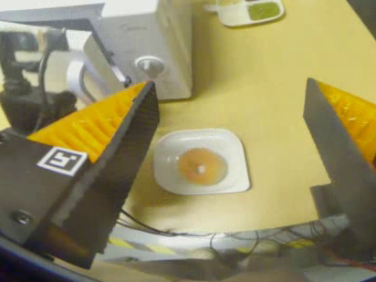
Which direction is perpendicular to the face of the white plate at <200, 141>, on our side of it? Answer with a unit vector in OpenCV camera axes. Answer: [-0.26, -0.35, -0.90]
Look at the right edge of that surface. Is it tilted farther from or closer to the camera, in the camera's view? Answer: Closer
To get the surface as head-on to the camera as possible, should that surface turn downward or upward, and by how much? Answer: Turn it down by 21 degrees
